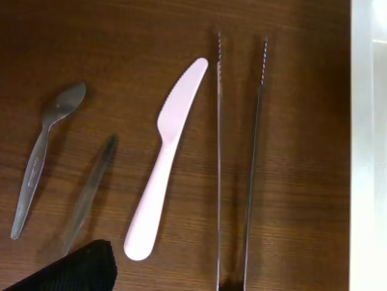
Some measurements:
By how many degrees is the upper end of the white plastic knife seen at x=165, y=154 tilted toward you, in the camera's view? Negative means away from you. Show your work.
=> Ends: upper x=193, y=54; lower x=135, y=260
Axis, lower to upper (right, down, forward): (0.25, -0.96, 0.16)
Result: -7
